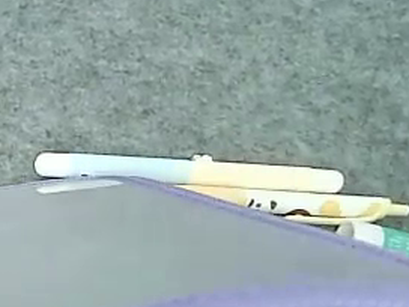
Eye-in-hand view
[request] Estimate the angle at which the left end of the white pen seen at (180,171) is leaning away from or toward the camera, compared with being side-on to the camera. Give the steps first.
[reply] Ends: left (35,160); right (343,182)
Axis, right to left (right, down, forward): (-0.95, -0.10, -0.31)
Result: 17° toward the camera
